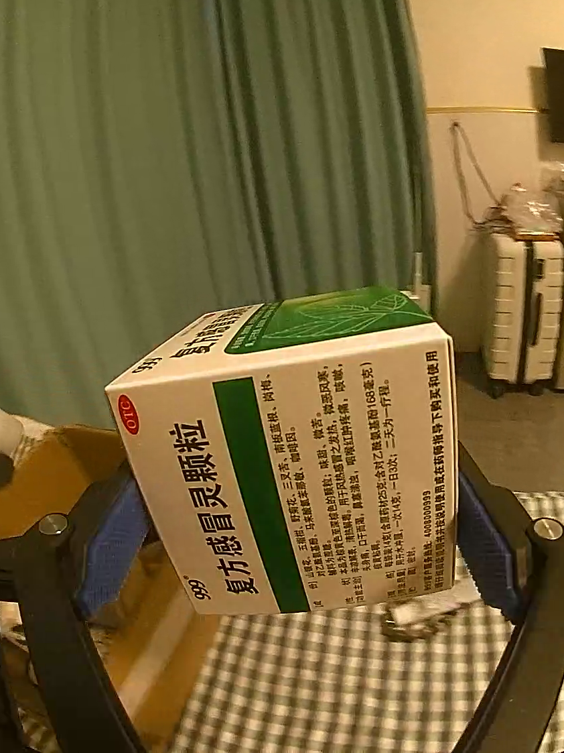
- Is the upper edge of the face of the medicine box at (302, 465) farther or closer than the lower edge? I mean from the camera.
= closer
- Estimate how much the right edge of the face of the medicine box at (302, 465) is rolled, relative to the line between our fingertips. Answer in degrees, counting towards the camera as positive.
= 2
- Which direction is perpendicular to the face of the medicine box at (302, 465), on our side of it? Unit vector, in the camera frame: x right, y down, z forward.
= [-0.09, 0.31, -0.95]
